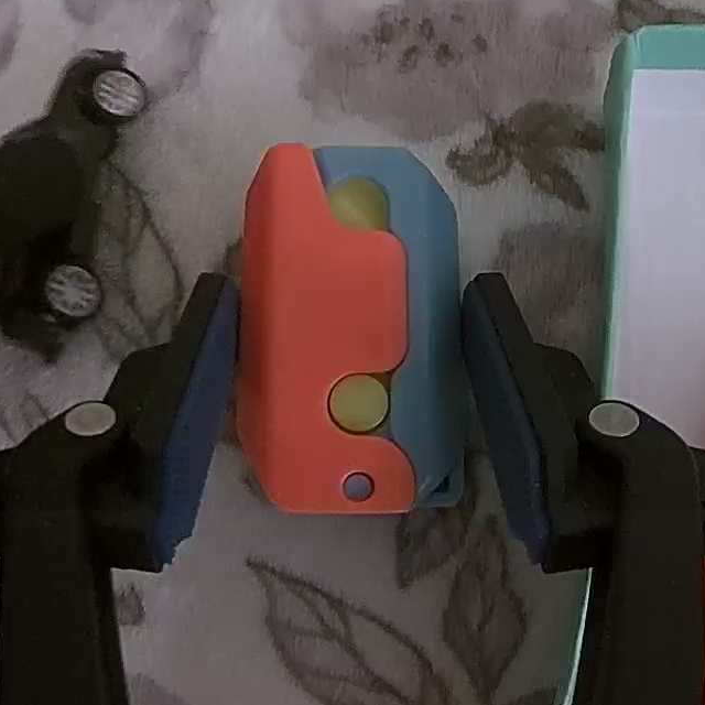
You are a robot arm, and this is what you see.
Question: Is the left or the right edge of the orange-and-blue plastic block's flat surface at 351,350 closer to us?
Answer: The left edge.

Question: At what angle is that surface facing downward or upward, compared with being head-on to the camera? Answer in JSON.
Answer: {"direction": "up", "degrees": 4}

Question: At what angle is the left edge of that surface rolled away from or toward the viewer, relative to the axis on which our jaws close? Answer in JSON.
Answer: {"direction": "toward", "degrees": 8}

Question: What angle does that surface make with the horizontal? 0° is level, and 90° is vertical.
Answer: 20°.

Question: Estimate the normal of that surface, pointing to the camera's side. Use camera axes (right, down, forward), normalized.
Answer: (0.16, -0.07, -0.99)

